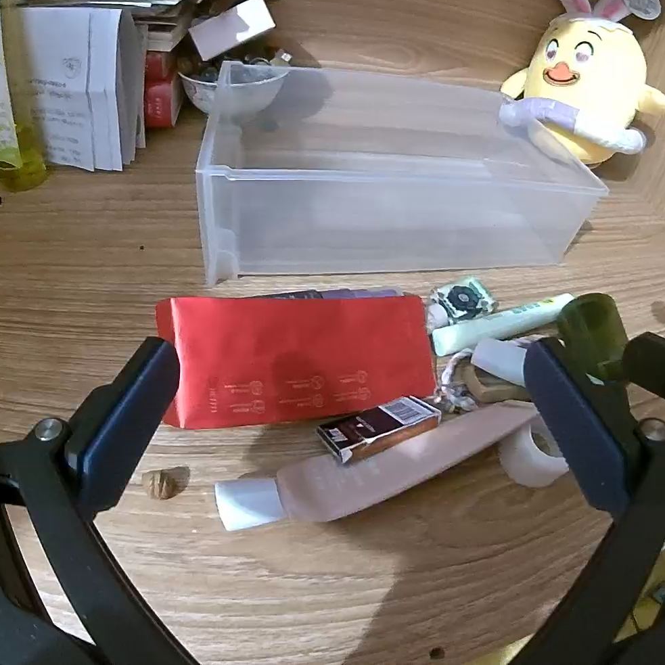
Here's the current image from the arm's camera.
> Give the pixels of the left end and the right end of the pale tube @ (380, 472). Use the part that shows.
(219, 514) and (533, 405)
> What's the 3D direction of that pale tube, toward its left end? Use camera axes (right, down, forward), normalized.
(-0.94, 0.22, -0.25)
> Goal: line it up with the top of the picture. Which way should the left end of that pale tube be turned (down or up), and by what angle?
turn it up by 19°
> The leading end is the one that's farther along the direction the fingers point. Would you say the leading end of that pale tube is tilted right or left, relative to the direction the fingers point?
right
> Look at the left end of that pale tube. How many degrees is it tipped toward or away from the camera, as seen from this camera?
toward the camera by 17°
